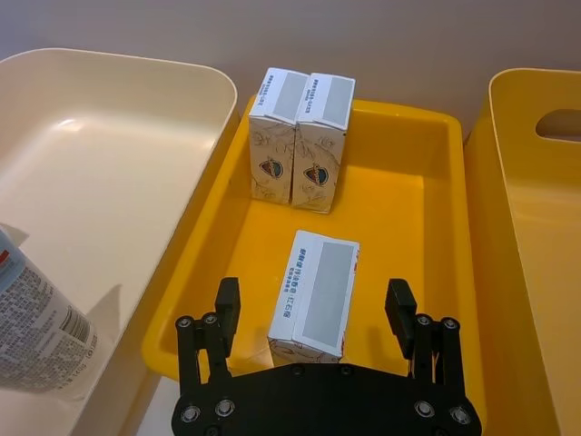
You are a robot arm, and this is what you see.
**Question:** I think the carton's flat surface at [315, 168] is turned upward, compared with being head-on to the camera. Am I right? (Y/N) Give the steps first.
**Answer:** Normal (right, down, forward): (-0.24, 0.79, -0.56)
Result: N

